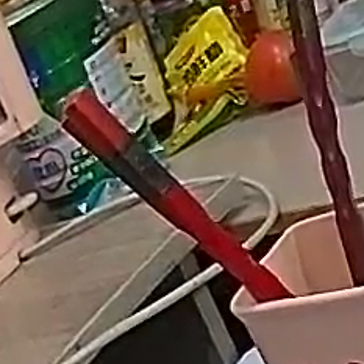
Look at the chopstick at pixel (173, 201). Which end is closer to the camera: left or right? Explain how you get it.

Ends: left (65, 100); right (286, 302)
Axis, right to left (right, down, forward): (-0.71, -0.63, -0.32)
Result: The left end

